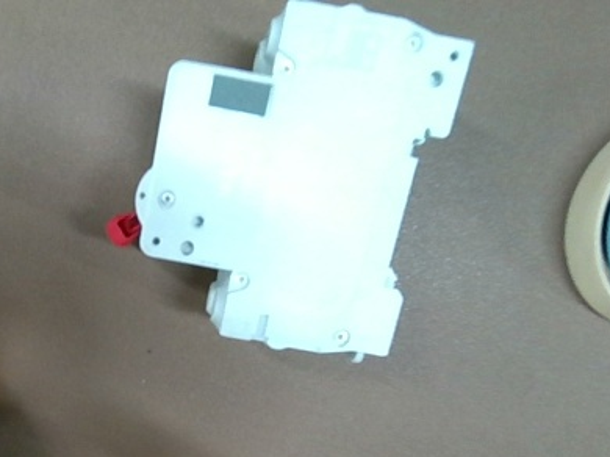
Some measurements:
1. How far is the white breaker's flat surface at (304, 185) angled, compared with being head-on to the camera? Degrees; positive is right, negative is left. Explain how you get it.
Normal (right, down, forward): x=0.21, y=0.01, z=-0.98
Result: 12
